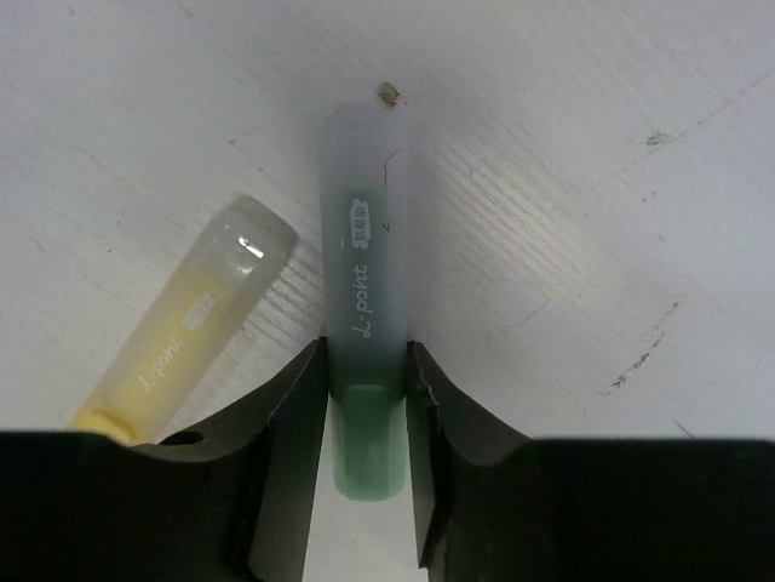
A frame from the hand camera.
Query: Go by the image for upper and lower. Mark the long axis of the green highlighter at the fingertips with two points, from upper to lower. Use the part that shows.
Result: (364, 107) and (369, 500)
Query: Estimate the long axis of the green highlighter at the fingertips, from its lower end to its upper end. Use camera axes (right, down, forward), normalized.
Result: (0.00, -0.97, -0.26)
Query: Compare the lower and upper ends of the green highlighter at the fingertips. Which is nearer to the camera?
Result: Upper
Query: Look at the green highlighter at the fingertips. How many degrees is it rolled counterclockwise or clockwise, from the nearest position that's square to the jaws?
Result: 1° counterclockwise
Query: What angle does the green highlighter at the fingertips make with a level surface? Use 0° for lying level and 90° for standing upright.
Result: 4°
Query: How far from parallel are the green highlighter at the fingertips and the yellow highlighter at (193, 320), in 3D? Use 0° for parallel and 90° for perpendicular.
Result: 37°
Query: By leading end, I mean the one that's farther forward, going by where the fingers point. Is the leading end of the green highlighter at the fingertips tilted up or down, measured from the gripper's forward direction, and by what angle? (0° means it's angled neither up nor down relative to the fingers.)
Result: 55° up
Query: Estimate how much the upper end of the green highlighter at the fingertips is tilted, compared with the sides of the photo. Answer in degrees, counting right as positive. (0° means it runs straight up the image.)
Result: -1
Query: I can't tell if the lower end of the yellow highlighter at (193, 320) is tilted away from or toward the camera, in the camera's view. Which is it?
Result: Away
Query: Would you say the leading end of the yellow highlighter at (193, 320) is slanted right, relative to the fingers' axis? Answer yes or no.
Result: Yes
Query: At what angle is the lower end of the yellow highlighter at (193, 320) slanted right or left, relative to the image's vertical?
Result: 35° left
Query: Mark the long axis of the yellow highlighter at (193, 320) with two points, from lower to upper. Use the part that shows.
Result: (106, 445) and (269, 209)
